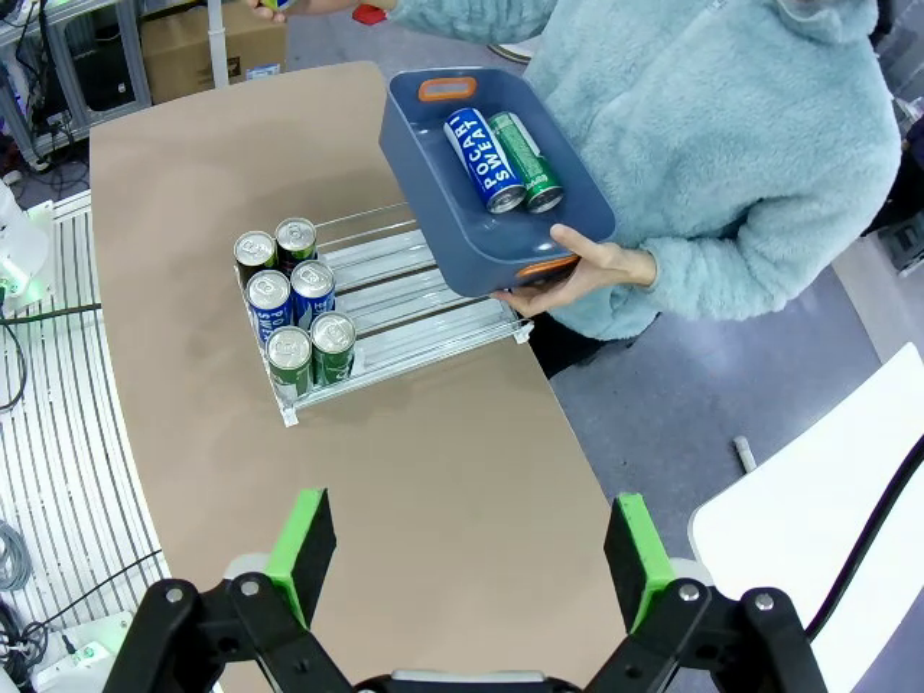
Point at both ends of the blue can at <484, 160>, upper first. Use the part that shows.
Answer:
<455, 112> and <511, 209>
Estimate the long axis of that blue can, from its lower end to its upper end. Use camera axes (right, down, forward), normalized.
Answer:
(-0.41, -0.88, 0.23)
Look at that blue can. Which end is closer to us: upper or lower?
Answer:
The lower end
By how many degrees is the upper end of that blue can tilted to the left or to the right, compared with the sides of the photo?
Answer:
30° to the left
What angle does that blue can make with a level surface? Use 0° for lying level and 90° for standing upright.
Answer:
2°
